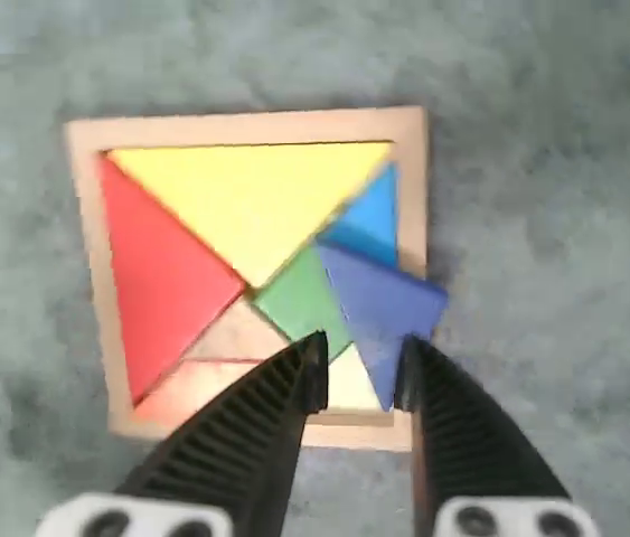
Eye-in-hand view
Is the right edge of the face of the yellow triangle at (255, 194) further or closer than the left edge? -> Closer.
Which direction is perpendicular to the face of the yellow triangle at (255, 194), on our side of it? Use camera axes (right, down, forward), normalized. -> x=-0.19, y=0.23, z=-0.95
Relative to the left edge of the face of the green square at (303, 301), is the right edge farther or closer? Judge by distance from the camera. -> Closer.
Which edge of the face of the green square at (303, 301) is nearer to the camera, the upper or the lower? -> Upper.
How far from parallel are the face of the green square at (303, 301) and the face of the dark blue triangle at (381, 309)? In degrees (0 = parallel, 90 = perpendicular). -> 2 degrees.
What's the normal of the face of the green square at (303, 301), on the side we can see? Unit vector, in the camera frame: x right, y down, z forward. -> x=-0.22, y=0.22, z=-0.95
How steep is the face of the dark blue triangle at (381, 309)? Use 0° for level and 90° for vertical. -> 1 degree.
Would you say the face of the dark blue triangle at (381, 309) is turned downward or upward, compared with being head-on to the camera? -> Down.
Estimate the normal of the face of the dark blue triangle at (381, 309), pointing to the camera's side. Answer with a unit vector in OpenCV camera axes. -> x=-0.24, y=0.24, z=-0.94
